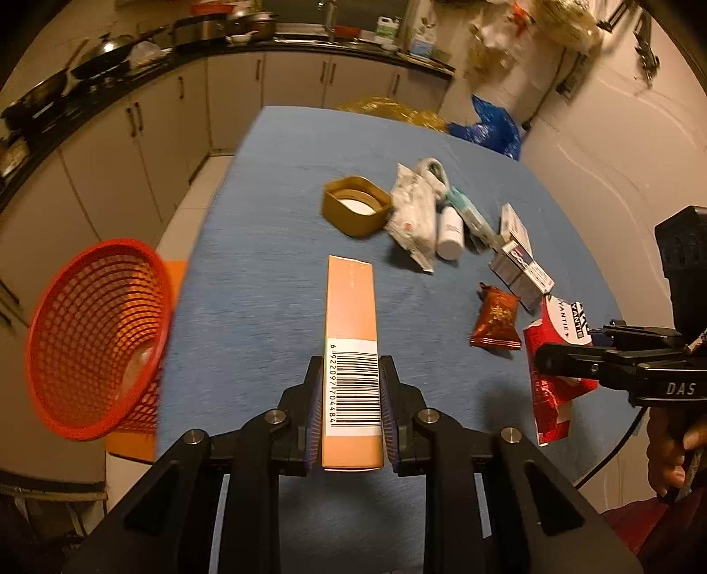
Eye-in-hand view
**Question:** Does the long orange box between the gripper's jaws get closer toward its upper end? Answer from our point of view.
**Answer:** No.

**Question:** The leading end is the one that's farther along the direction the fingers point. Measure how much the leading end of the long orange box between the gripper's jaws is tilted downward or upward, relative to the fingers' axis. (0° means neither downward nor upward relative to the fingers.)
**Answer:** Upward by 41 deg.

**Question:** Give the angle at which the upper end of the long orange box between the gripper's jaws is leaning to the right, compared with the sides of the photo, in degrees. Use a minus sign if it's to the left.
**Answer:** 1

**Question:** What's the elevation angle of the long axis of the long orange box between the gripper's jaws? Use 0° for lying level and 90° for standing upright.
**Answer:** 1 deg.

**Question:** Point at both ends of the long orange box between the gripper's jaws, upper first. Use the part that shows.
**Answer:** (352, 255) and (349, 471)

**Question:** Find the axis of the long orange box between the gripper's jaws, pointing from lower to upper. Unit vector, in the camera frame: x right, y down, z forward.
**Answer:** x=0.01, y=-0.82, z=0.57

